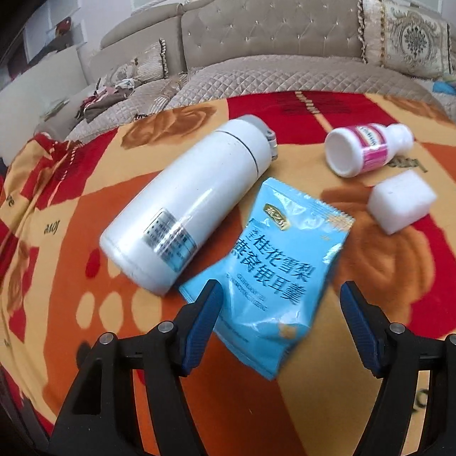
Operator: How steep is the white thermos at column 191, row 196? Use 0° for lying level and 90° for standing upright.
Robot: 1 degree.
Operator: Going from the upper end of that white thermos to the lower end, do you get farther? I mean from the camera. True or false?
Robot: False.
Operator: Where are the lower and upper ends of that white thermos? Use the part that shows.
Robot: column 126, row 276 and column 267, row 125
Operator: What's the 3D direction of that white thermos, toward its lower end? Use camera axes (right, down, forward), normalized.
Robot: x=-0.58, y=0.74, z=-0.35
